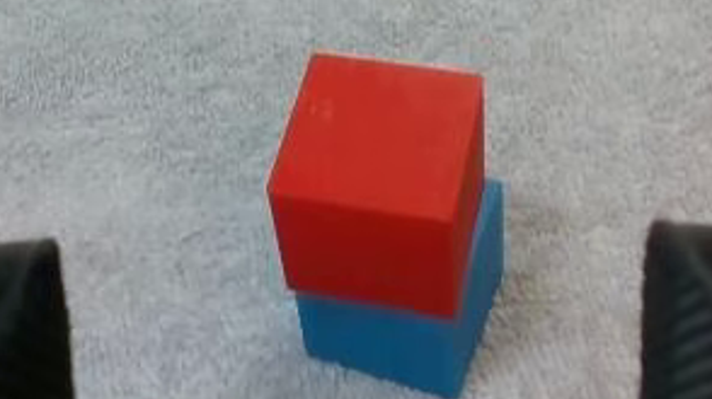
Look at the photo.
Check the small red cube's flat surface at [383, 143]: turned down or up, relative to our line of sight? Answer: Up.
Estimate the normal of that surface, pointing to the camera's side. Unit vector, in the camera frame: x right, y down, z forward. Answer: (-0.06, -0.58, -0.81)
